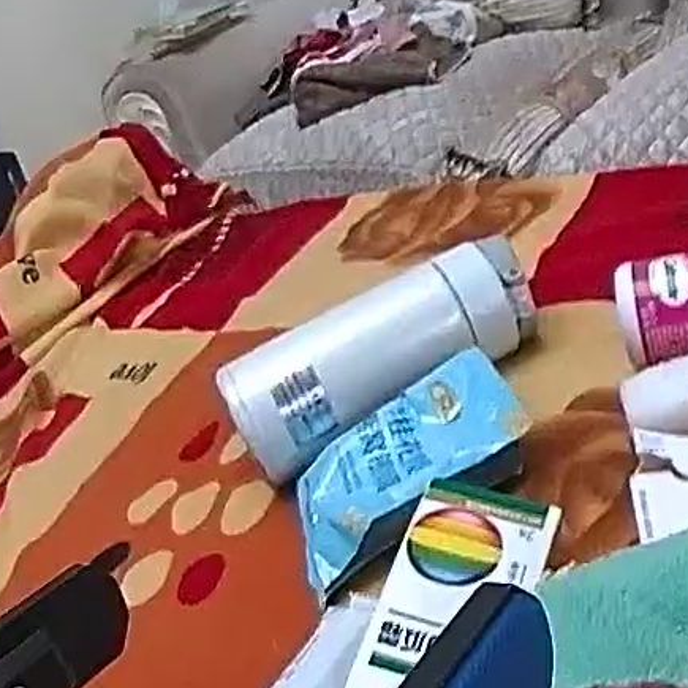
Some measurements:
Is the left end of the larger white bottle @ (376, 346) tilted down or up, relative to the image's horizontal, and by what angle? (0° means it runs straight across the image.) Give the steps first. Ends: left (237, 431); right (520, 264)
Result: 31 deg down
